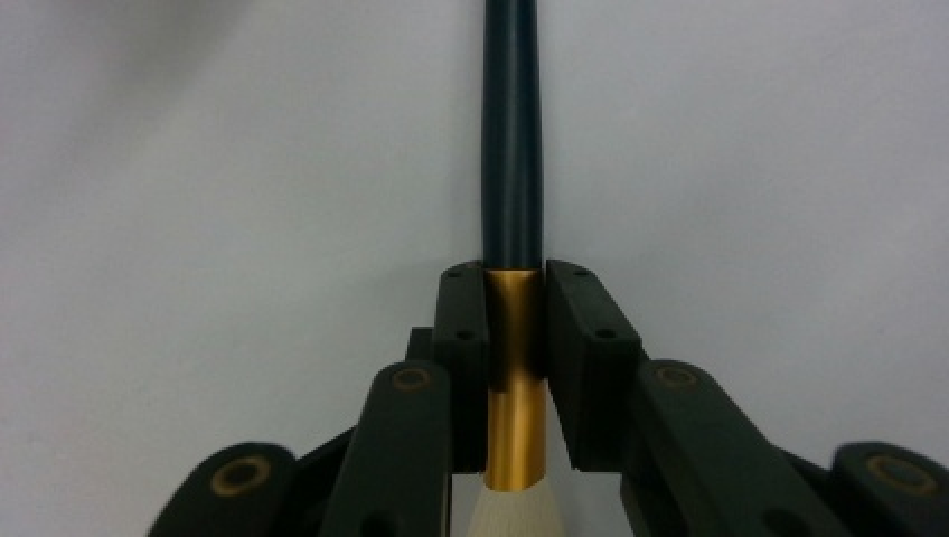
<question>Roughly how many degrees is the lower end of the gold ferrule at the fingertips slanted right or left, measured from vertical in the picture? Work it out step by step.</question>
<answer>Ends: lower [517, 491]; upper [517, 269]
Result: 0°</answer>
